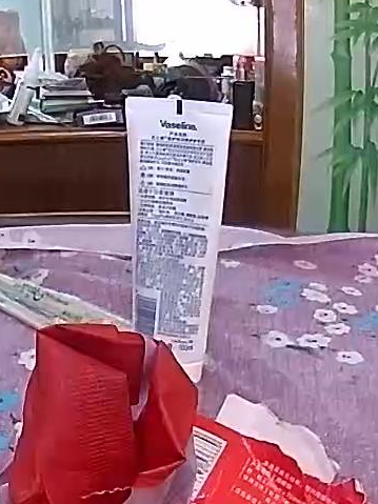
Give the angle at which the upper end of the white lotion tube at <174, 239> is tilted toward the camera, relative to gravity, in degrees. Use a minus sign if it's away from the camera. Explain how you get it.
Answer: Ends: upper <170, 97>; lower <173, 382>
Axis, lower to upper (right, down, forward): x=0.01, y=-0.98, z=-0.17
Up: x=0.04, y=-0.95, z=-0.30
Result: -7
